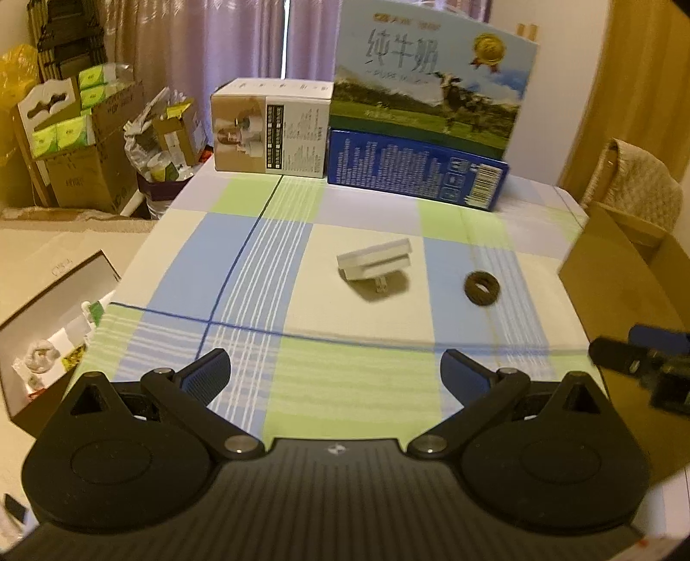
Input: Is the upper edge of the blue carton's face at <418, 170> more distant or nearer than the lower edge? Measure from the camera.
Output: nearer
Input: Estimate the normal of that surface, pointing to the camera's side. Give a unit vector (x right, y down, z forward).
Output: (-0.08, 0.69, -0.72)
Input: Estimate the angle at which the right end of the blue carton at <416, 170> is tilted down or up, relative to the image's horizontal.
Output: down by 13°
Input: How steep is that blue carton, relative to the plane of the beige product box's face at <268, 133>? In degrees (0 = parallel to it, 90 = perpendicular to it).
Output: 4°
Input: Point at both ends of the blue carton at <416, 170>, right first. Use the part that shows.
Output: <504, 193> and <327, 153>
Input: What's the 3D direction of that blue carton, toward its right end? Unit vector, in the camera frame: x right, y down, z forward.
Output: (0.99, 0.16, 0.05)
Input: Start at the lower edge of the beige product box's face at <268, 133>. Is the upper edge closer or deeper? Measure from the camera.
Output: closer
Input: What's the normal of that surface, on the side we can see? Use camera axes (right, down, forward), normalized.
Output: (-0.02, 0.71, -0.70)
